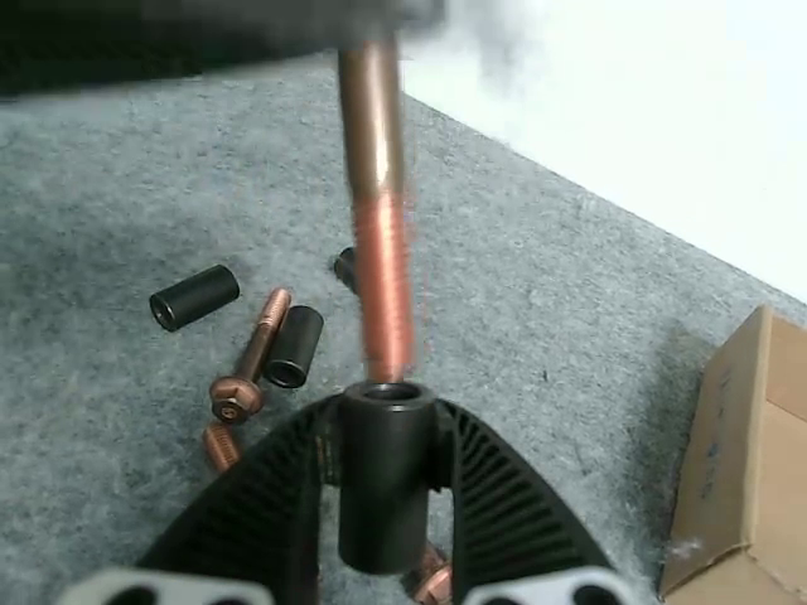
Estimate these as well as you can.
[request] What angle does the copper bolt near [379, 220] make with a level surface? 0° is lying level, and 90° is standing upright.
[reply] 51°.
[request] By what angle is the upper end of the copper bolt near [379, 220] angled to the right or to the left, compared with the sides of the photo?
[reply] To the left by 4°.
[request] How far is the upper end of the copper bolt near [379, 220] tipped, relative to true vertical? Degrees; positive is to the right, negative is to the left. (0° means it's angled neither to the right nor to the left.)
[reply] -23
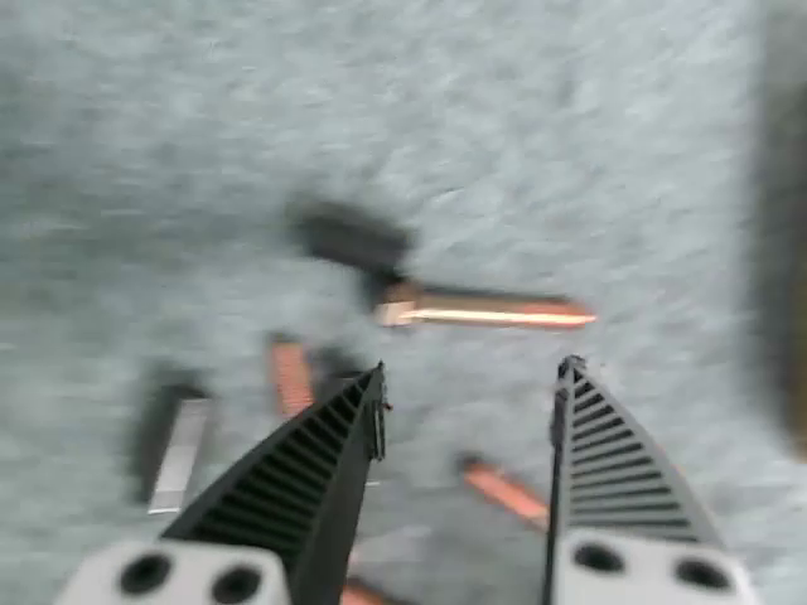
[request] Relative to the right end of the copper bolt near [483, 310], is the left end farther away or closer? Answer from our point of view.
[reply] Closer.
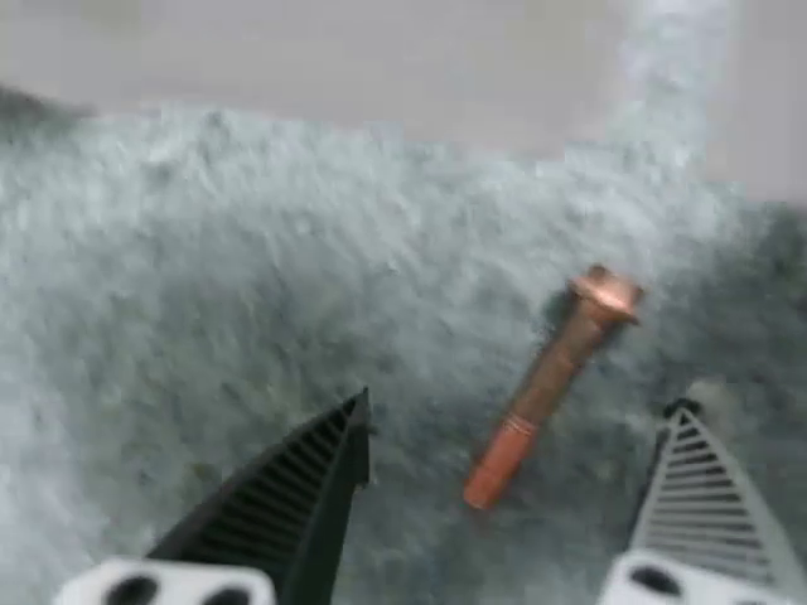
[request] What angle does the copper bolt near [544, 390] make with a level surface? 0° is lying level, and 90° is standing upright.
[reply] 2°.
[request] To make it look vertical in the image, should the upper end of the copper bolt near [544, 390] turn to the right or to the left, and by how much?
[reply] Turn it to the left by 33°.
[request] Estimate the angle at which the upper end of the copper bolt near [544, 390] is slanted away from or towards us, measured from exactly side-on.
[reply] Towards us by 14°.
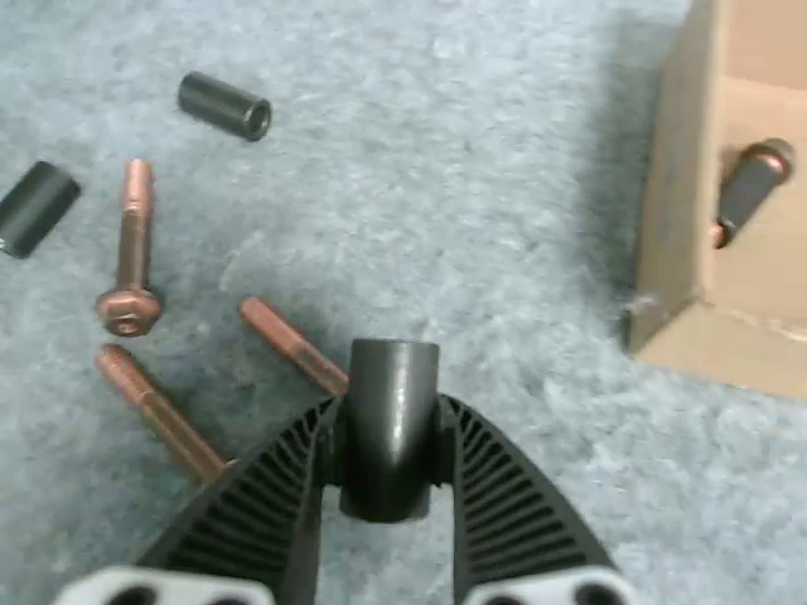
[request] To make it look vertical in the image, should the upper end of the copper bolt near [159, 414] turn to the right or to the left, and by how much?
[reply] Turn it to the right by 40°.
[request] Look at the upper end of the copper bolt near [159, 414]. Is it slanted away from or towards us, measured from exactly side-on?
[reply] Away from us.
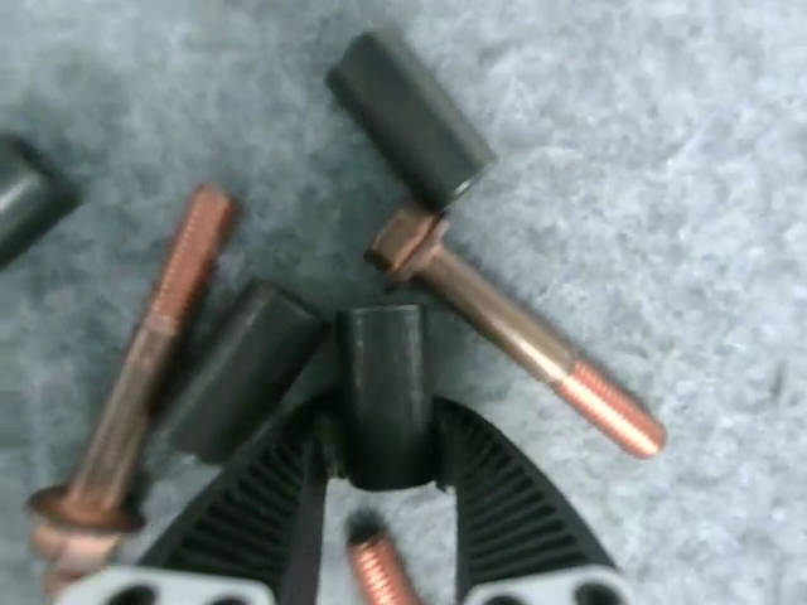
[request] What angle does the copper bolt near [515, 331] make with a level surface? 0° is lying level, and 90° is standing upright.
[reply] 3°.
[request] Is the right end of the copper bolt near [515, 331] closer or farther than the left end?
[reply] Farther.
